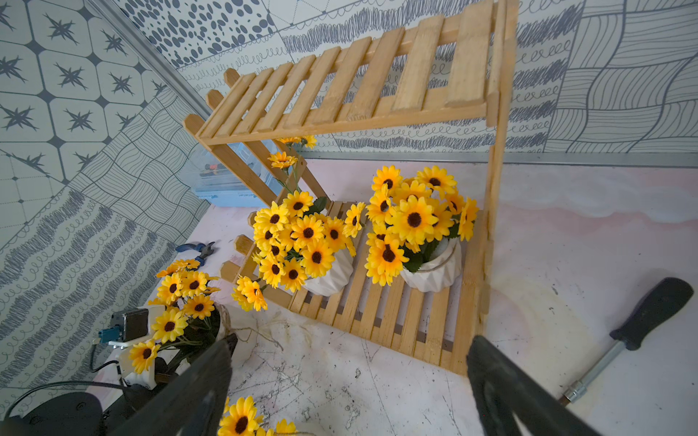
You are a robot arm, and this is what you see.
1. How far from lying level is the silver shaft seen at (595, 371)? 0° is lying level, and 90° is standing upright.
5 degrees
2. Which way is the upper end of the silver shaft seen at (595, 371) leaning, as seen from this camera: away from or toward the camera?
Away
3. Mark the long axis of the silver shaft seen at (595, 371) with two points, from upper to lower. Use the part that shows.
(623, 342) and (567, 399)
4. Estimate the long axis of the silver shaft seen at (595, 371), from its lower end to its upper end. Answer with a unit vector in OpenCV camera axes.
[0.80, -0.59, 0.11]
